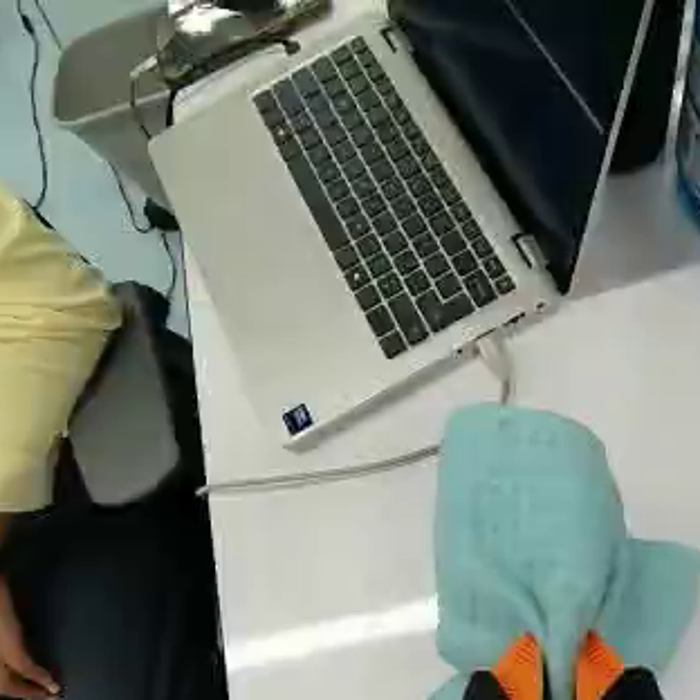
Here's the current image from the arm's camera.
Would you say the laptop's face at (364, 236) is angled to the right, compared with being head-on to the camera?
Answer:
No
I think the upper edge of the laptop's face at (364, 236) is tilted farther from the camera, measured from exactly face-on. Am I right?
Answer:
Yes
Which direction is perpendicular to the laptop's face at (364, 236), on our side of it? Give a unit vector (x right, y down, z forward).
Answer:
[-0.42, -0.49, -0.77]
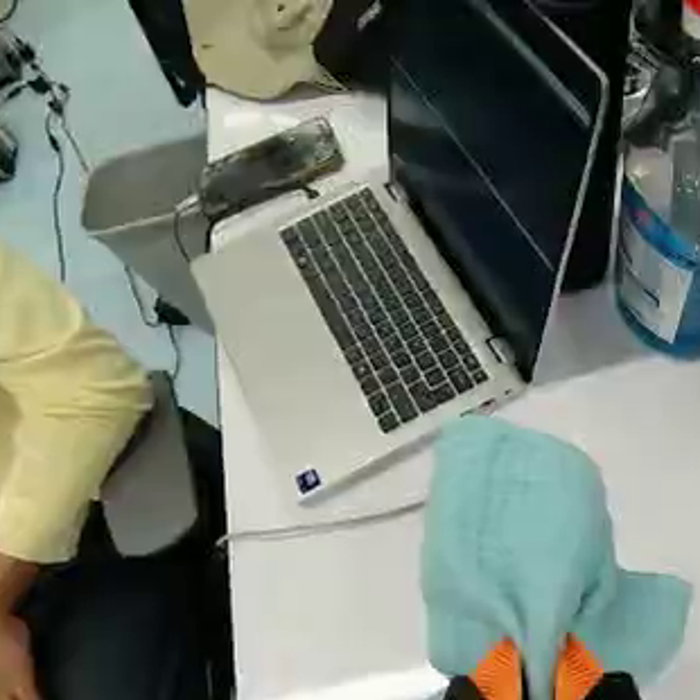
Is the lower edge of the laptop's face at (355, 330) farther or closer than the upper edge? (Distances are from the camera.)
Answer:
Closer
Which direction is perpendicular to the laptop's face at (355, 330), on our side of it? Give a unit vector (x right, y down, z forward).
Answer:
[-0.36, -0.61, -0.71]
